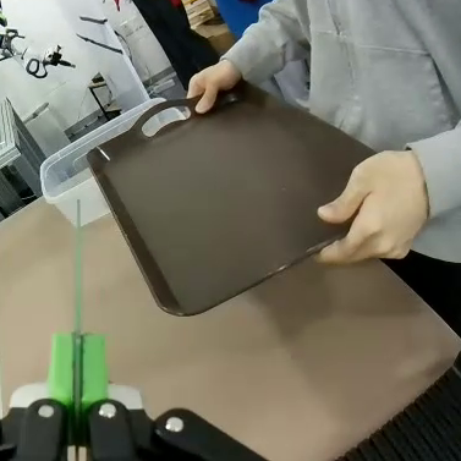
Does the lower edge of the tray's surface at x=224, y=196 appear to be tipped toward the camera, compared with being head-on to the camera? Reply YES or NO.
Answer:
YES
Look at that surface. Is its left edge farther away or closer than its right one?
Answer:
Farther away
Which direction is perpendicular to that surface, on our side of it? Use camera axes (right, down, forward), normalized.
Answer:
x=-0.25, y=-0.72, z=-0.65
